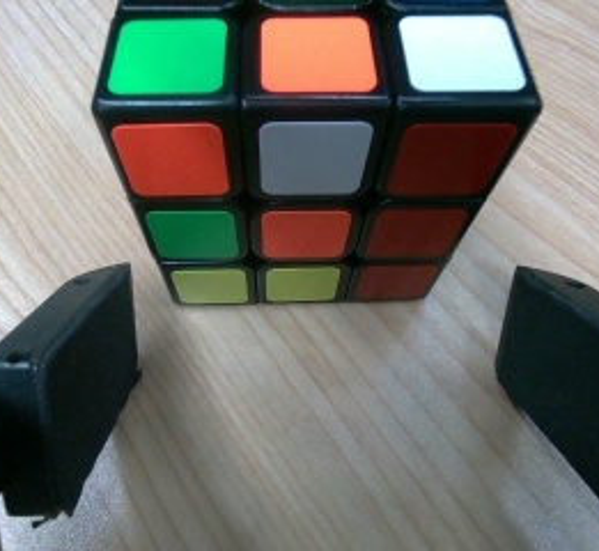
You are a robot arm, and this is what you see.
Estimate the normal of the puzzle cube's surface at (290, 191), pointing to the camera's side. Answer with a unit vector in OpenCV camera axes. x=0.04, y=0.87, z=-0.49
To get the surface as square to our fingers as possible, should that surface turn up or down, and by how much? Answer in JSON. {"turn": "up", "degrees": 43}
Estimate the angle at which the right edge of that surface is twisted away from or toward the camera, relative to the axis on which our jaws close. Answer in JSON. {"direction": "none", "degrees": 0}
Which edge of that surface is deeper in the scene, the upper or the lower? The lower edge.
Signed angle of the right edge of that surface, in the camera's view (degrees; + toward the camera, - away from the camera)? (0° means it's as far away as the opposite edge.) -3
